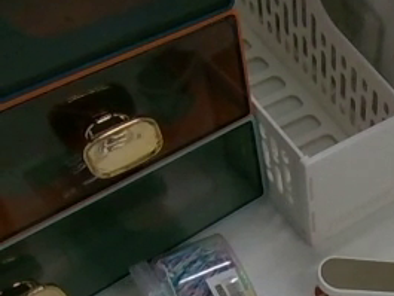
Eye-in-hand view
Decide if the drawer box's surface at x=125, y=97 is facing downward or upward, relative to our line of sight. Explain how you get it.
Normal (right, down, forward): [0.54, 0.59, -0.61]
Result: downward
